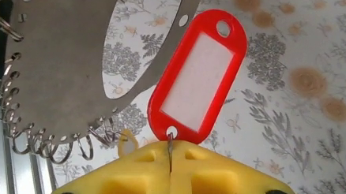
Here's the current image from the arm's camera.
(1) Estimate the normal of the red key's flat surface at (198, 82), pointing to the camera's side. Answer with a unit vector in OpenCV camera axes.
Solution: x=0.24, y=-0.01, z=-0.97
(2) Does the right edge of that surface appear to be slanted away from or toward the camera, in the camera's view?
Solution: away from the camera
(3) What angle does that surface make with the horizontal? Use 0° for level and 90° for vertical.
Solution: 33 degrees
